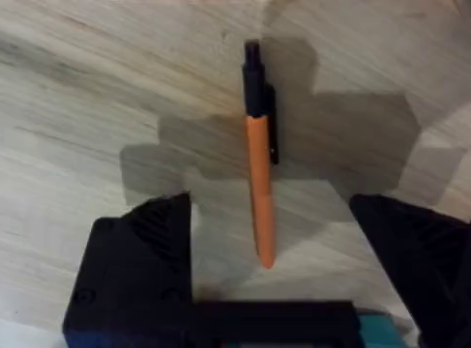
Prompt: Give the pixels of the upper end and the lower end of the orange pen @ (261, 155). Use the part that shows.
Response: (256, 40) and (266, 267)

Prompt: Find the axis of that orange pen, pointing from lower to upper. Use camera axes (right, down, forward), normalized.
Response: (-0.08, -0.81, -0.59)

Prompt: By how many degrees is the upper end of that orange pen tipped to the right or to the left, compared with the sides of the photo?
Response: left by 2 degrees

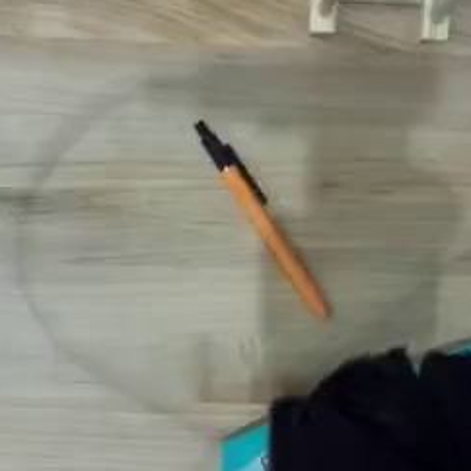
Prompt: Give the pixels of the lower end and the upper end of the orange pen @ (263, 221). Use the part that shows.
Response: (324, 318) and (200, 120)

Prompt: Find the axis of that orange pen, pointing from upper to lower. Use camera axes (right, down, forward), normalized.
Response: (0.54, 0.84, 0.02)

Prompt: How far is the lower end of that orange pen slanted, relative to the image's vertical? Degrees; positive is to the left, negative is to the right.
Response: -32

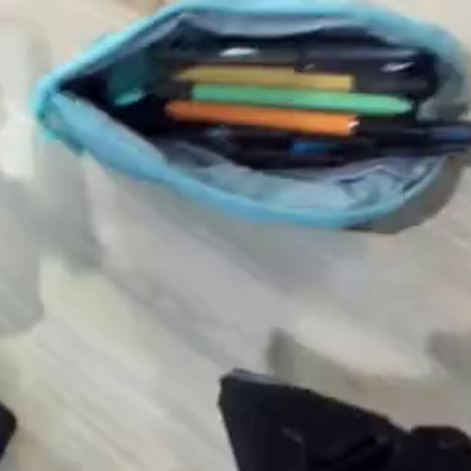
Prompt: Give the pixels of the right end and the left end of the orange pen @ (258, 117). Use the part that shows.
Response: (357, 125) and (166, 109)

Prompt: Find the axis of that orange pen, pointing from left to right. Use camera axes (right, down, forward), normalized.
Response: (0.85, 0.20, -0.49)

